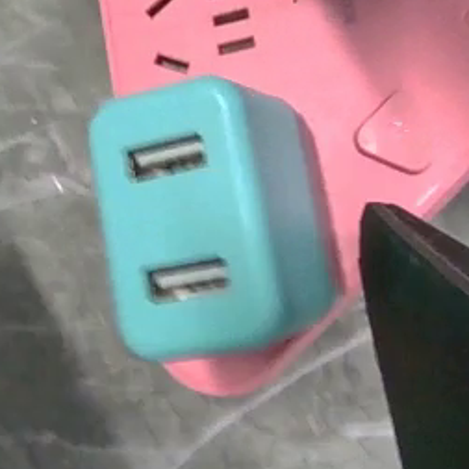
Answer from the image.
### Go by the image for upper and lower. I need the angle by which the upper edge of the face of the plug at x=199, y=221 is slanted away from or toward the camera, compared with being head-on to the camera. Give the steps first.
Normal (right, down, forward): [-0.16, 0.09, -0.98]
Result: 4° toward

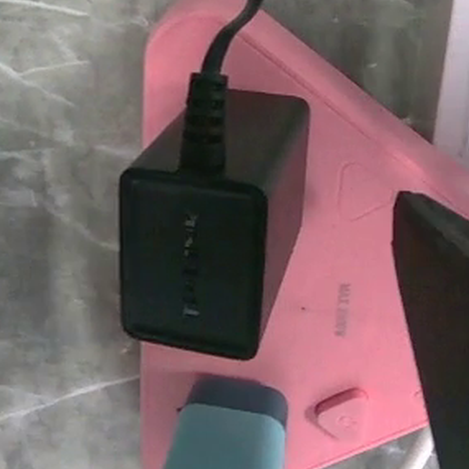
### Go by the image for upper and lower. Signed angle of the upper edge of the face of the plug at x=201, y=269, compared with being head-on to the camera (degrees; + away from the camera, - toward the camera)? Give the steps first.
Normal (right, down, forward): [-0.17, 0.51, -0.84]
Result: -34

